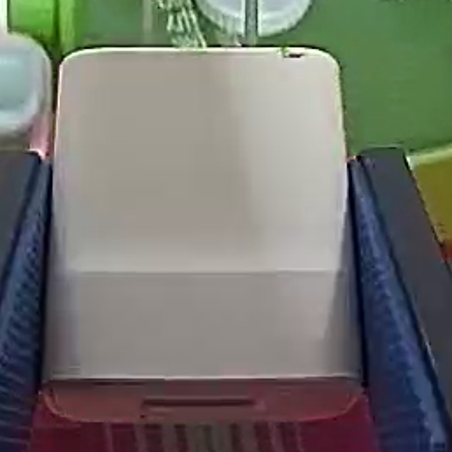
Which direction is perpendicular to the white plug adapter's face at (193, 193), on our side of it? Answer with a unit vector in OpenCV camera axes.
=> (0.03, -0.37, -0.93)
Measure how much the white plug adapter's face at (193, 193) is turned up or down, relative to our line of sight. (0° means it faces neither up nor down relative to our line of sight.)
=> 23 degrees up
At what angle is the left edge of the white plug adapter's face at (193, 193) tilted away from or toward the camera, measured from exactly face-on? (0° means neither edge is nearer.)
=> 0 degrees
